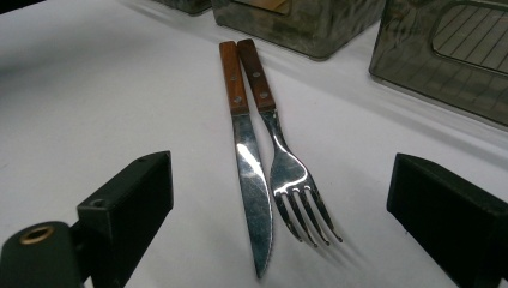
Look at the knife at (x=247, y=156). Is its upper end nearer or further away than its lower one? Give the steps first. Ends: upper (x=226, y=41); lower (x=269, y=276)
Axis, lower to upper (right, down, forward): x=-0.16, y=-0.77, z=0.62
Result: further away
